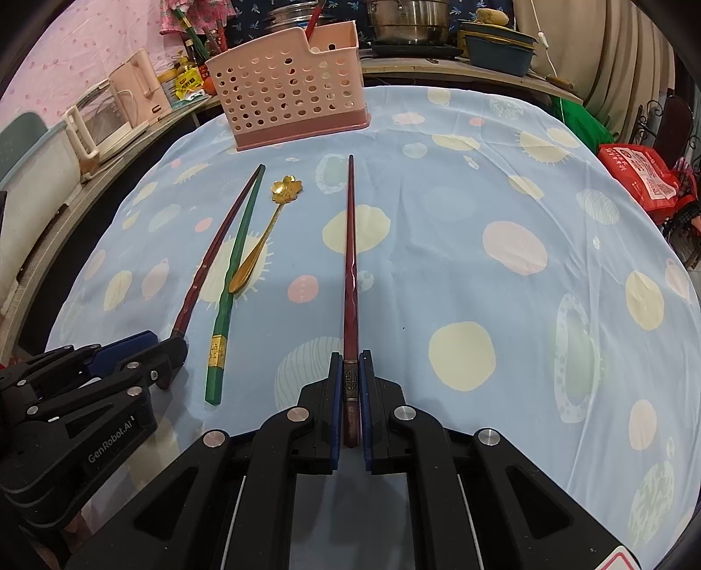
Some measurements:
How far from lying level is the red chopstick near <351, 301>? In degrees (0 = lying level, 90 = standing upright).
2 degrees

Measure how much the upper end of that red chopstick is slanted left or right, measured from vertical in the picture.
0 degrees

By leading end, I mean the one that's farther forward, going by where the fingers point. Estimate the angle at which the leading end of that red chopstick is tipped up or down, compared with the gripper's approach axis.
up by 39 degrees

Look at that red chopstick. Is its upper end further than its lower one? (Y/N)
Y

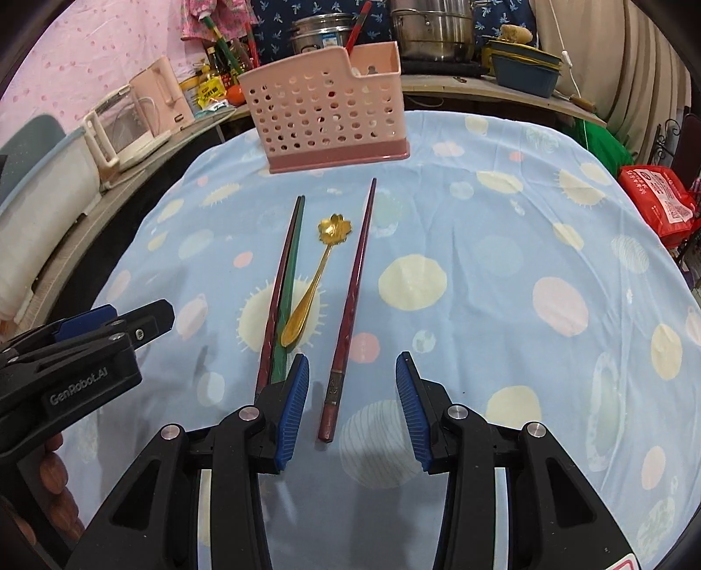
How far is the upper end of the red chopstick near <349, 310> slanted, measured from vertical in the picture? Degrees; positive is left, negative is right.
-11

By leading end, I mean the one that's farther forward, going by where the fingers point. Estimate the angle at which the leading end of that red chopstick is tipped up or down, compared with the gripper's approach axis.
up by 40 degrees

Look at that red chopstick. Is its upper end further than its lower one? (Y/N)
Y

